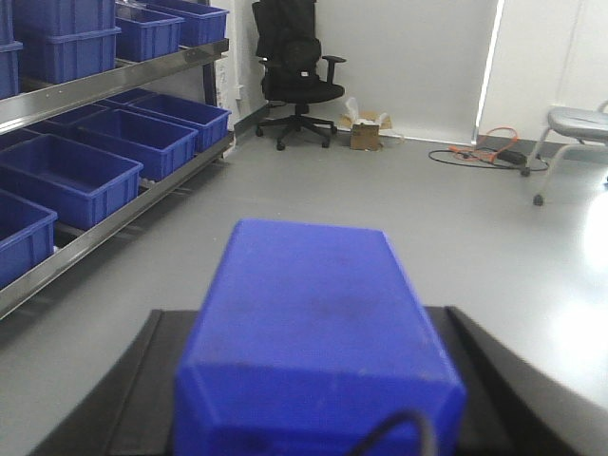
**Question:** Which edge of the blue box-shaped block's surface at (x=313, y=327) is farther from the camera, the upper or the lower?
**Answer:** upper

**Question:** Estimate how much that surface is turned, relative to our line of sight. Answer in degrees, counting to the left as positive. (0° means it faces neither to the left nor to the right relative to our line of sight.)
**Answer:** -5

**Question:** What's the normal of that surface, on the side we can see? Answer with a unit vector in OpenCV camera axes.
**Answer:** (0.04, -0.90, -0.44)

